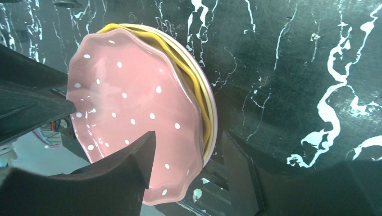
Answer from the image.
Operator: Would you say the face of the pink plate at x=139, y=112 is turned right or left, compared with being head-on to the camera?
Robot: left
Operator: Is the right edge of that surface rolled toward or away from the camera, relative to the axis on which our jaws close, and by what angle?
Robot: 31 degrees toward the camera
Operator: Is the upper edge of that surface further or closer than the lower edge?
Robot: closer
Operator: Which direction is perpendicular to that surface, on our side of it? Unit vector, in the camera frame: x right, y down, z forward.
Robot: x=-0.51, y=0.30, z=-0.81
